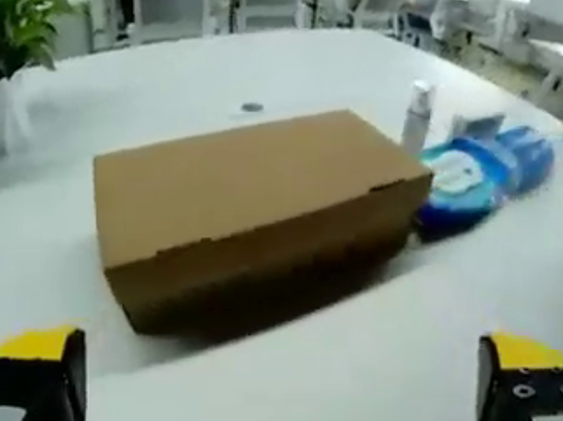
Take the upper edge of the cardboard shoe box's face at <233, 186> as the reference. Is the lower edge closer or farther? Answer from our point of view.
Closer.

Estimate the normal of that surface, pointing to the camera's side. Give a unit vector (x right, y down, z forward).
x=0.03, y=-0.76, z=-0.65

